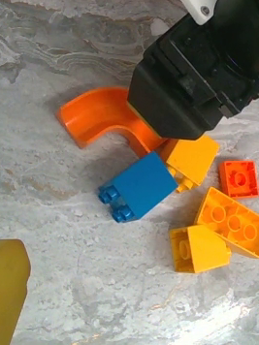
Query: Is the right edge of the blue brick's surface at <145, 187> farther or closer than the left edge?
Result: Farther
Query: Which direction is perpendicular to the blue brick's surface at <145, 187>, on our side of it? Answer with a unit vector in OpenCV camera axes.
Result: [0.31, -0.15, -0.94]
